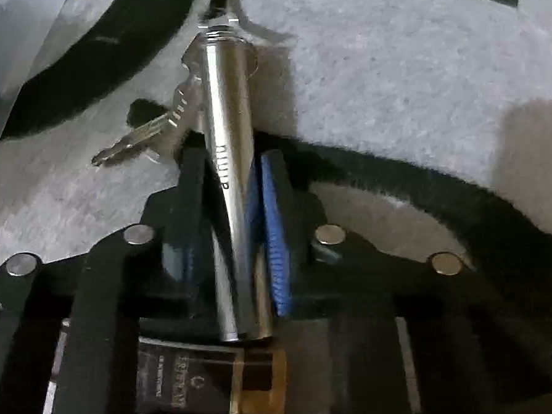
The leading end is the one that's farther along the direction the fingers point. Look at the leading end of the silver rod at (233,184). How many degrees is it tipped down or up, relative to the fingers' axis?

Up by 45°.

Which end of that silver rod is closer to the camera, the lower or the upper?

Lower.

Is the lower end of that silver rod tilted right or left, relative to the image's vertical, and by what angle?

Right by 4°.

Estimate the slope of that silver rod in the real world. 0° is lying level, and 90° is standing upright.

4°.

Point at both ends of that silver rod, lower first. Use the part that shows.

(245,340) and (221,26)

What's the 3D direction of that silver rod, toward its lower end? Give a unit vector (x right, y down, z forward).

x=0.11, y=0.98, z=-0.16

